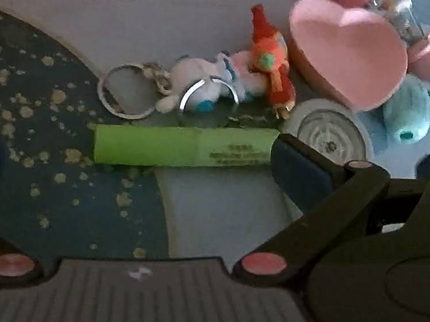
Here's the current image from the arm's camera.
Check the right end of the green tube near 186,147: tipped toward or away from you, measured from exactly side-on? Away
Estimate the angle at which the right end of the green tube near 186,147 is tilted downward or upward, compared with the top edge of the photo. Down by 1 degree
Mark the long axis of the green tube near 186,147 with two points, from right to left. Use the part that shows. 278,147 and 94,144
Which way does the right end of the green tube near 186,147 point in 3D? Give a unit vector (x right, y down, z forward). [0.96, 0.00, 0.27]
